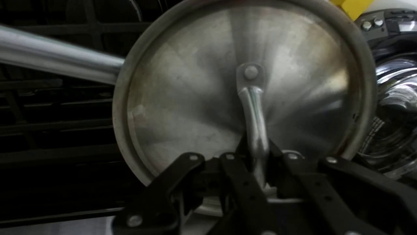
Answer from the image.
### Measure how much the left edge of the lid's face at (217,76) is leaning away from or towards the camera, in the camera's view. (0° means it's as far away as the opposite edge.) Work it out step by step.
Normal (right, down, forward): (-0.03, 0.27, -0.96)
Result: 0°

